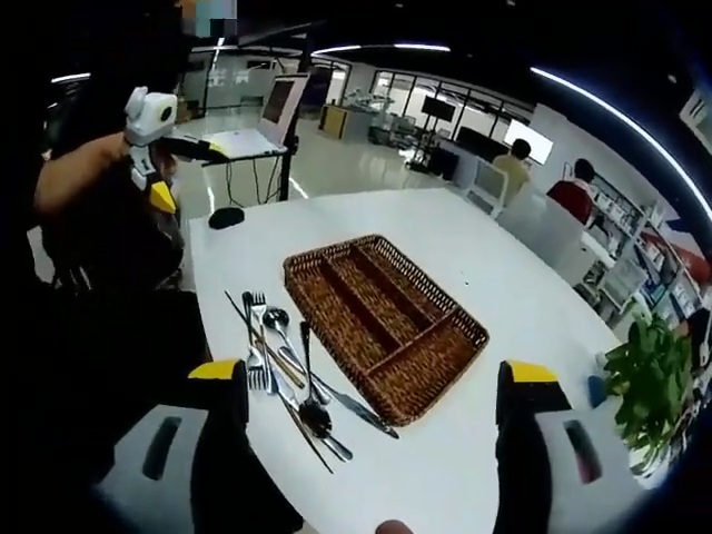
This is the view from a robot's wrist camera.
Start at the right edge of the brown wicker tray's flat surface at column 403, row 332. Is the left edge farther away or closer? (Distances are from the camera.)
Closer

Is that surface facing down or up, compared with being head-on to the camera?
Up

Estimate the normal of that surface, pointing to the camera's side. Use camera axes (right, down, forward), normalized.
[0.20, -0.72, -0.67]

